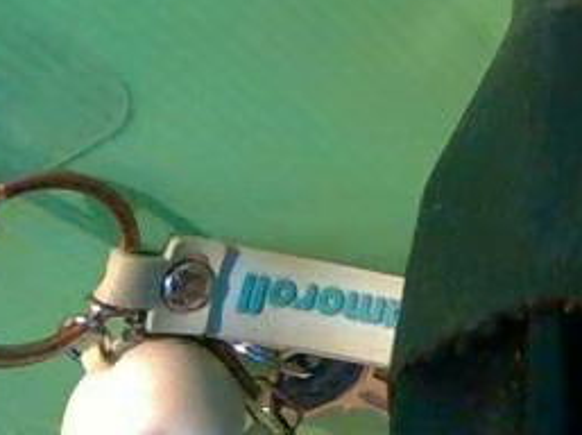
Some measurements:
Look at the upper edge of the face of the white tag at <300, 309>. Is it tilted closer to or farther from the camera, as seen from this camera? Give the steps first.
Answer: Normal (right, down, forward): x=0.29, y=0.13, z=-0.95
Result: closer
